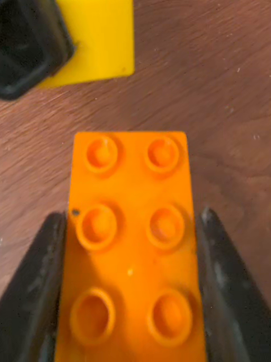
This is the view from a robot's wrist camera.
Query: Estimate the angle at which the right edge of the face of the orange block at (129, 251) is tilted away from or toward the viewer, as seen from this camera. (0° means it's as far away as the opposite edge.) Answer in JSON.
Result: {"direction": "none", "degrees": 0}
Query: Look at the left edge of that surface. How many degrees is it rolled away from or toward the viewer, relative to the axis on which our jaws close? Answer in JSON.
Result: {"direction": "toward", "degrees": 1}
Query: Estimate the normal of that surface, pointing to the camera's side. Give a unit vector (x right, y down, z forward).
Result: [0.02, -0.27, -0.96]
